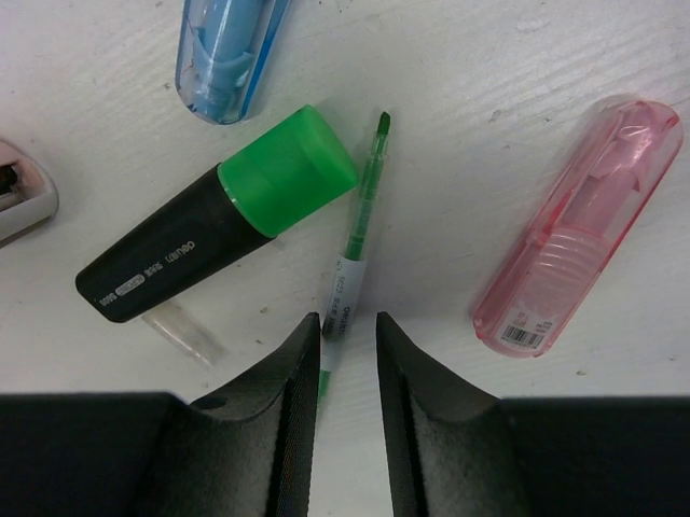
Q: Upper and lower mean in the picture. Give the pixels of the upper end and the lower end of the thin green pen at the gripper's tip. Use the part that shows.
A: column 387, row 112 and column 318, row 401
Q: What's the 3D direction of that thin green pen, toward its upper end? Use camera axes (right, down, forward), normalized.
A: [0.20, -0.89, -0.41]
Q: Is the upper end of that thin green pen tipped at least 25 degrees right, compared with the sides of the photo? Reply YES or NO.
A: NO
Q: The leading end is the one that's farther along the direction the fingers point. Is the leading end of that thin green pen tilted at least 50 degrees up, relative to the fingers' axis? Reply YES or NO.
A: YES
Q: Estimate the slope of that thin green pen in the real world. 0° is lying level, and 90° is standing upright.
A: 3 degrees
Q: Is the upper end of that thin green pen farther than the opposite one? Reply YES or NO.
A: NO
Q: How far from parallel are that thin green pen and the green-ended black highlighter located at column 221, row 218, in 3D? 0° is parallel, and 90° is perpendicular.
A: 44 degrees
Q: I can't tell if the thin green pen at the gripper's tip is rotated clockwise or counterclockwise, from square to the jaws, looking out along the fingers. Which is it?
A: Clockwise
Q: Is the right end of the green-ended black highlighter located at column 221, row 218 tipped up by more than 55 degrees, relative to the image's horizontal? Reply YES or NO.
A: NO
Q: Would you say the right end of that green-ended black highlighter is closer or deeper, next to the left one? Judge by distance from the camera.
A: Closer
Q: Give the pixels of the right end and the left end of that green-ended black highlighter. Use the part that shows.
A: column 336, row 137 and column 94, row 308
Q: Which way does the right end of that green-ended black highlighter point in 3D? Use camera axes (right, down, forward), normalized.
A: [0.81, -0.46, -0.36]
